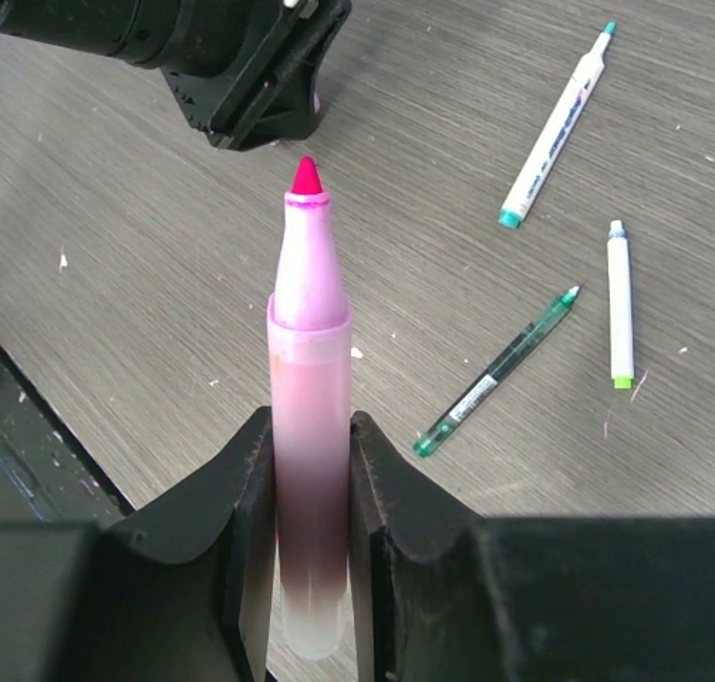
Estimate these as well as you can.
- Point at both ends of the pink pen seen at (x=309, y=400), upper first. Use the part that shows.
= (x=306, y=158) and (x=312, y=658)
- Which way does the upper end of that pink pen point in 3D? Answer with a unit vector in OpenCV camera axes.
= (0.02, -0.93, -0.37)
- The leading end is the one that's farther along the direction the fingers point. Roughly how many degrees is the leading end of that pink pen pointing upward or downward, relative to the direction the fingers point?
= 62° up.
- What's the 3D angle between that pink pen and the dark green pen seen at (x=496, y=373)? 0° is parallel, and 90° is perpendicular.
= 38°.
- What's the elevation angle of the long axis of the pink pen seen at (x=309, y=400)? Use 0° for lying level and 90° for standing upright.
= 24°.
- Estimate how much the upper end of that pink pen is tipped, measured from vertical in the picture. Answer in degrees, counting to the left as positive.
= 1
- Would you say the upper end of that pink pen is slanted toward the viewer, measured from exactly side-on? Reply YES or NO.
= YES
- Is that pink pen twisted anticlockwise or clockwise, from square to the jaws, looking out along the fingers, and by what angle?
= 0°.
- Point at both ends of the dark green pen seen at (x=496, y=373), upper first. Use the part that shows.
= (x=579, y=286) and (x=418, y=455)
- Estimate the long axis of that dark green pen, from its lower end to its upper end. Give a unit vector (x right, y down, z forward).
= (0.63, -0.74, -0.23)
